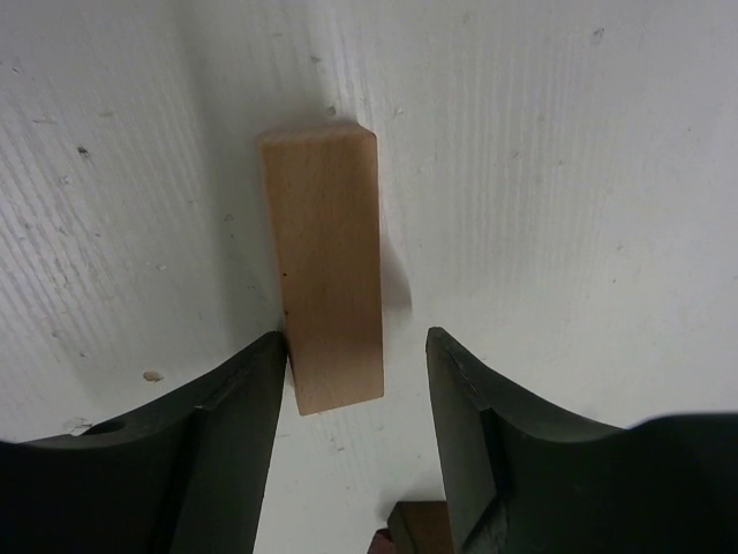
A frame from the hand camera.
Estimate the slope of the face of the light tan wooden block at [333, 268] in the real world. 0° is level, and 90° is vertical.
1 deg

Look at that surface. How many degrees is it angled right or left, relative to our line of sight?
14 deg right

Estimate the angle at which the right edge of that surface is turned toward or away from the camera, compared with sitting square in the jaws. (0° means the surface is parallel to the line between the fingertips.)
16 deg away

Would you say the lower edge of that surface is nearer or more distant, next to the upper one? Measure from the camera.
More distant

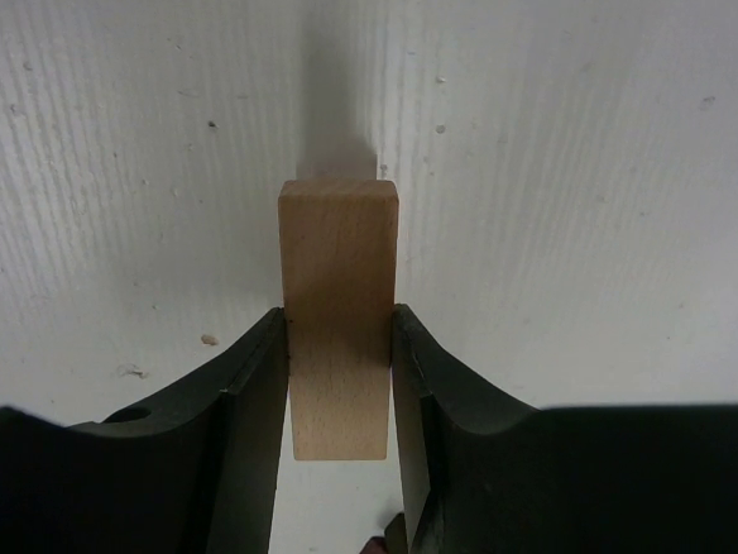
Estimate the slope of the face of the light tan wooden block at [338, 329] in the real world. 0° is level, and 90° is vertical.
9 deg

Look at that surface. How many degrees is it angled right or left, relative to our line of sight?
0 deg

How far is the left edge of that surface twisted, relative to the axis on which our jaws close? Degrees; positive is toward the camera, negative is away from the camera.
2

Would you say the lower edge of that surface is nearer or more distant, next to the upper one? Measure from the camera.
More distant

